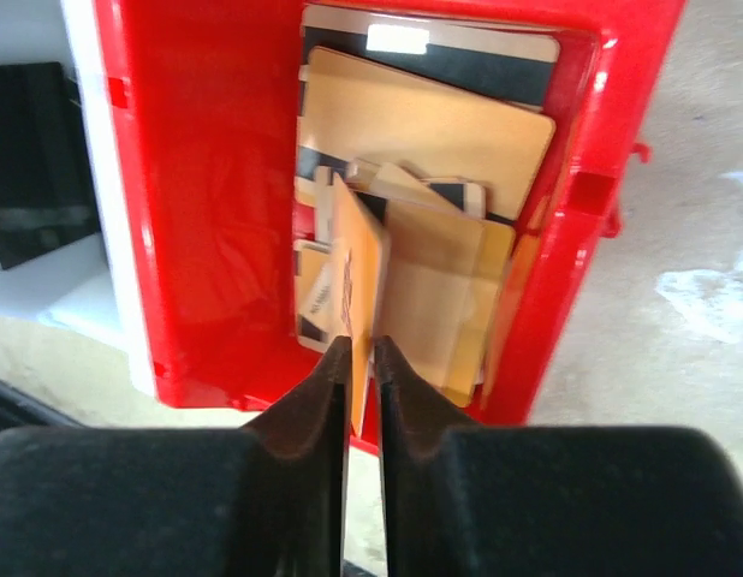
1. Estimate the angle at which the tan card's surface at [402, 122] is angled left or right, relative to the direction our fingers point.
28° left
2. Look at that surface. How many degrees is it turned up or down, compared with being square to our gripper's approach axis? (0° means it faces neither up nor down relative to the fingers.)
25° up
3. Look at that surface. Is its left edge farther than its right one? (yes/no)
Yes
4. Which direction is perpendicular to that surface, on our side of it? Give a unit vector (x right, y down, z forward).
[-0.42, 0.39, -0.81]
